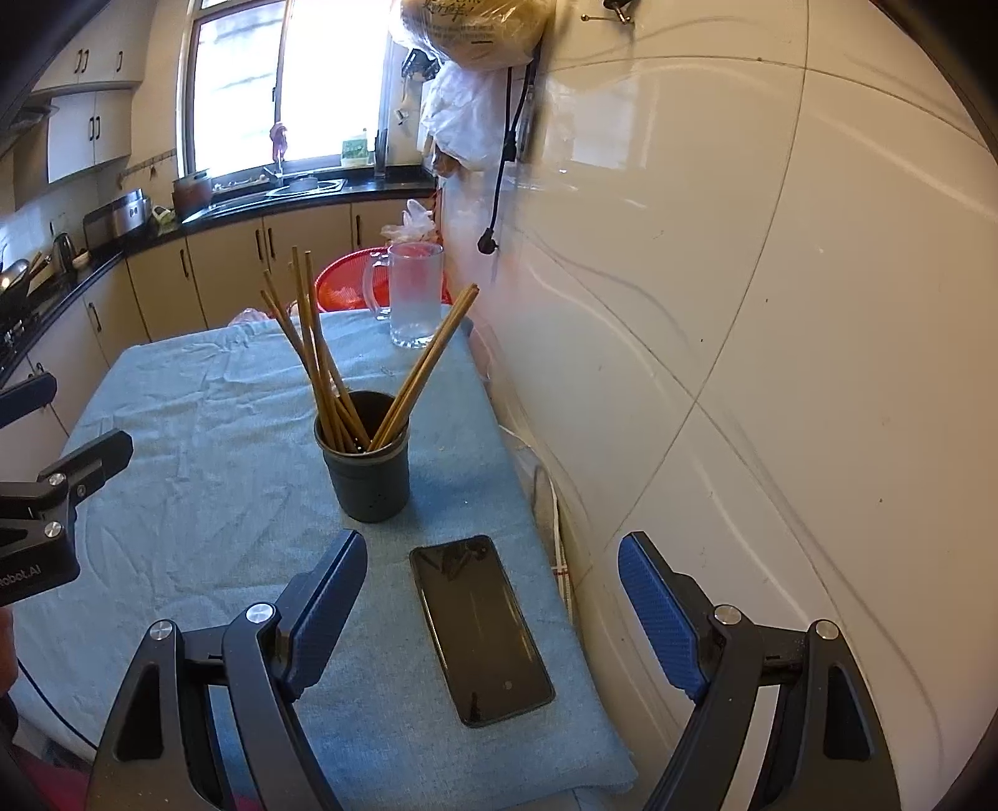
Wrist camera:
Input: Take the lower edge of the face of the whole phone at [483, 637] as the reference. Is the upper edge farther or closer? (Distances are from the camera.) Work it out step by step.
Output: Normal (right, down, forward): x=0.13, y=-0.74, z=-0.66
Result: farther
